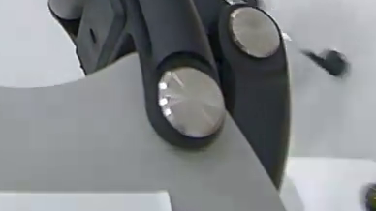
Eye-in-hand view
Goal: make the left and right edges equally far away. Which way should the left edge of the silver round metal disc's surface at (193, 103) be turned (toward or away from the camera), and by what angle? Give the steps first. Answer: Normal (right, down, forward): x=0.26, y=-0.41, z=-0.88
Result: turn it away from the camera by 17 deg
